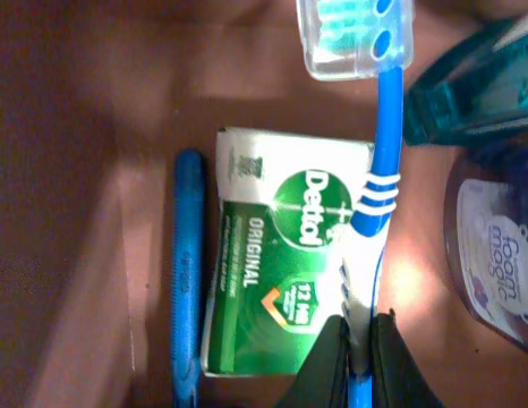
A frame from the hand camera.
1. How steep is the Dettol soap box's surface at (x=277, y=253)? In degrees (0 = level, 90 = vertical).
2°
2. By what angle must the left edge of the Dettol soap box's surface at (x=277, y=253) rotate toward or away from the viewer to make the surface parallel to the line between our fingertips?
turn it away from the viewer by 10°
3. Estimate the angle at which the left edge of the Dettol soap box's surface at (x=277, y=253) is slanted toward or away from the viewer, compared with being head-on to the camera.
away from the viewer by 3°
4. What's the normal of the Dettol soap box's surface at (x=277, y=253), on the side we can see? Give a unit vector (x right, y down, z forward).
(-0.09, 0.05, -0.99)
